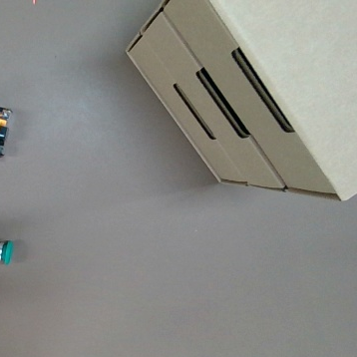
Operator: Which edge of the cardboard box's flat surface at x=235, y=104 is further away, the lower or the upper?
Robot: the lower edge
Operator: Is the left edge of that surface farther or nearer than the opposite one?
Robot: farther
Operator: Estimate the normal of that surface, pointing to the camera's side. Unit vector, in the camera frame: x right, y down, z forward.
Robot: (-0.76, 0.61, -0.21)
